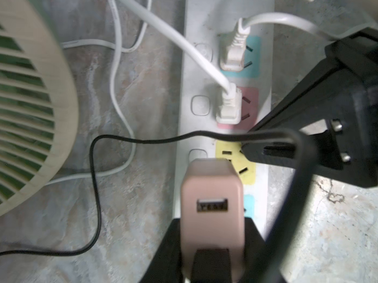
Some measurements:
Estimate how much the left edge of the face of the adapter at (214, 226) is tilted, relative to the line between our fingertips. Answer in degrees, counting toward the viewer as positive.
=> 3
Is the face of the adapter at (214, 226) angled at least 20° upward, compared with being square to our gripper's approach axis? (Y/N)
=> Y
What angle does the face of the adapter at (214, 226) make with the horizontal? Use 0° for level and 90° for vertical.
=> 3°
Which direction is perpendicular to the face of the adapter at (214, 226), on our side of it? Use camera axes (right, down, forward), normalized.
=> (-0.08, 0.02, -1.00)
